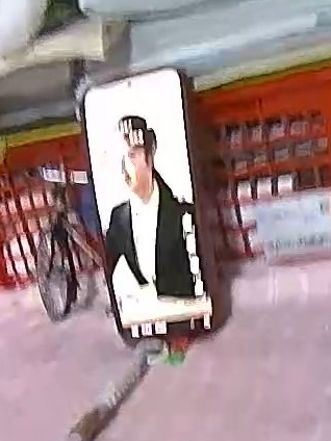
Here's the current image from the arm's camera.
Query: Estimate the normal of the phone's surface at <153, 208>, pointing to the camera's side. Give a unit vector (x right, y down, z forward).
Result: x=-0.42, y=0.22, z=-0.88
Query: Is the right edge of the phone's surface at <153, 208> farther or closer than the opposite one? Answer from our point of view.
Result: Closer.
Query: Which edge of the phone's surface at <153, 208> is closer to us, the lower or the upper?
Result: The upper edge.
